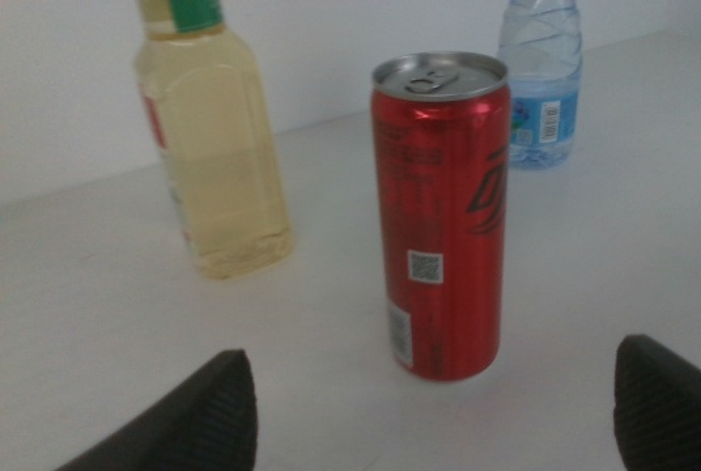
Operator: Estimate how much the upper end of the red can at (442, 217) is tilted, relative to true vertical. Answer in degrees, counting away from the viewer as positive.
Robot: -5
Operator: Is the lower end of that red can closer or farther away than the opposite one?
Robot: farther away
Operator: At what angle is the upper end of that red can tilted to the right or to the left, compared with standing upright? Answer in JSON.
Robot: {"direction": "right", "degrees": 2}
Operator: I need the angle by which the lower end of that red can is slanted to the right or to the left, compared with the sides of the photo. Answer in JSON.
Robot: {"direction": "right", "degrees": 1}
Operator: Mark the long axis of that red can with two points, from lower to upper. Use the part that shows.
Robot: (444, 380) and (440, 52)
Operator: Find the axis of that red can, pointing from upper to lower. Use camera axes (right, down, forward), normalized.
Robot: [0.10, 0.80, 0.59]
